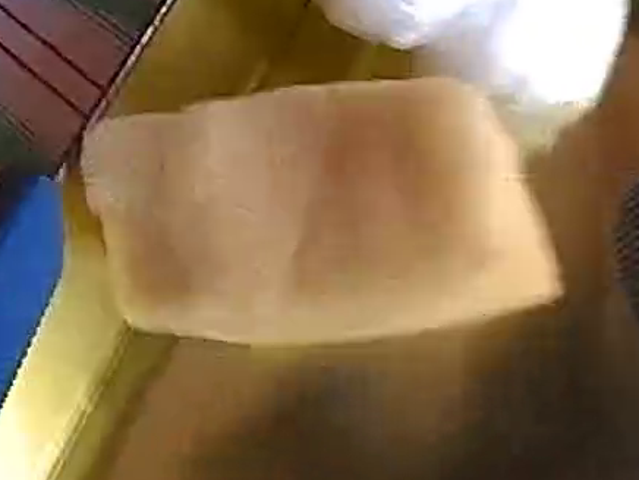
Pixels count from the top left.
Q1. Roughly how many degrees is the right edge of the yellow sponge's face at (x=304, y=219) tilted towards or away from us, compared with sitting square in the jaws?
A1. Towards by 6 degrees

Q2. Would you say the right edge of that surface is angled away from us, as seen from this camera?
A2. Nope

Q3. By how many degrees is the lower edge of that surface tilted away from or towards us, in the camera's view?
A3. Away by 3 degrees

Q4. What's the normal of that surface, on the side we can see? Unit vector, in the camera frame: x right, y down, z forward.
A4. [-0.12, 0.07, -0.99]

